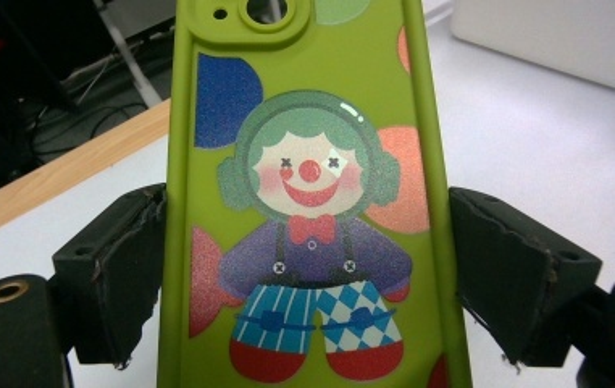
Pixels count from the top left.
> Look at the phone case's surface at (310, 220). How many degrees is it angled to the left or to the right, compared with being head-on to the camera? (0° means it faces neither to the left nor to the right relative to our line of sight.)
7 degrees right
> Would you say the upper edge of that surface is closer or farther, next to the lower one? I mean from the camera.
farther
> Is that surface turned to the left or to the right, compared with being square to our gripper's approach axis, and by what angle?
1 degree right
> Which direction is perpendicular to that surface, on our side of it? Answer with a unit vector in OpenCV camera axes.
x=0.11, y=-0.22, z=-0.97
